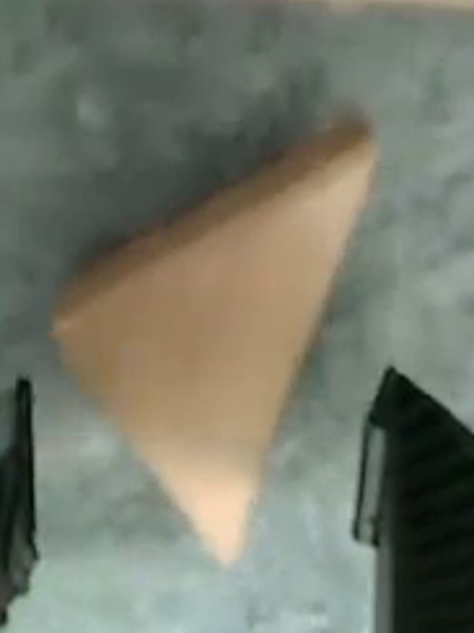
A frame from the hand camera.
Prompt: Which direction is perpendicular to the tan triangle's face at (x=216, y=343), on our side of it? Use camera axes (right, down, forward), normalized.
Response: (0.30, 0.47, -0.83)

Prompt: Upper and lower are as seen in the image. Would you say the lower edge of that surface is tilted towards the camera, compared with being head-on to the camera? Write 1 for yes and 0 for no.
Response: 0

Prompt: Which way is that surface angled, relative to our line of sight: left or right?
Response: Right

